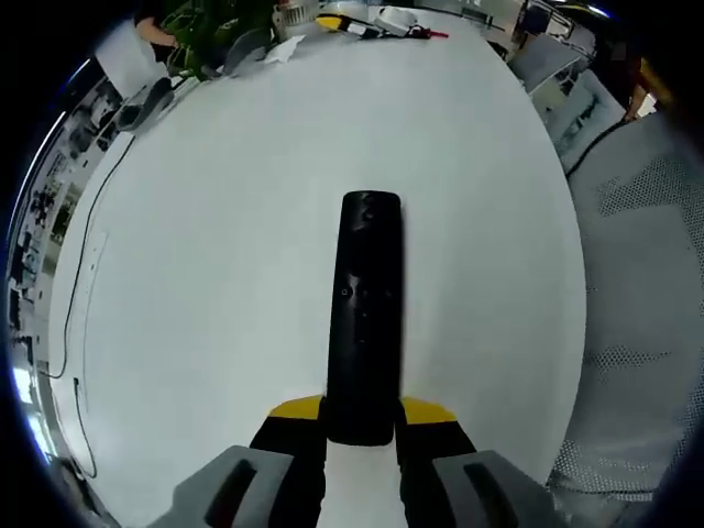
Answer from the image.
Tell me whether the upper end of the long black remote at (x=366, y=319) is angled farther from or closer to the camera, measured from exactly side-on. Farther from the camera
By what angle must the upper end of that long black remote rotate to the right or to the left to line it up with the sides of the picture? Turn it 4 degrees to the left
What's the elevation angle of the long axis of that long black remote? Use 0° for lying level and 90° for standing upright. 2 degrees
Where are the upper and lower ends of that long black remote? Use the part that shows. (x=375, y=191) and (x=355, y=445)
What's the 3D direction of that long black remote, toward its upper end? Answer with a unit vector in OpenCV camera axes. x=0.09, y=-0.93, z=0.35
